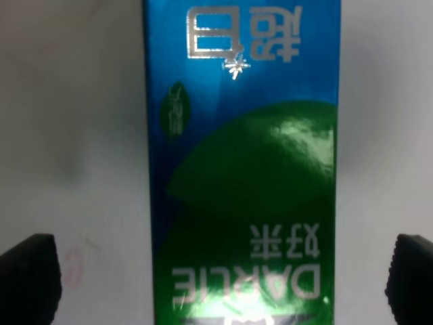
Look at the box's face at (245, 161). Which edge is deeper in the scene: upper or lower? Lower.
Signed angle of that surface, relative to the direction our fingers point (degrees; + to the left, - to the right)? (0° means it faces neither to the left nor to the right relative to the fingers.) 0
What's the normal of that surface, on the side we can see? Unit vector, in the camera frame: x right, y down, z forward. x=0.03, y=0.16, z=-0.99
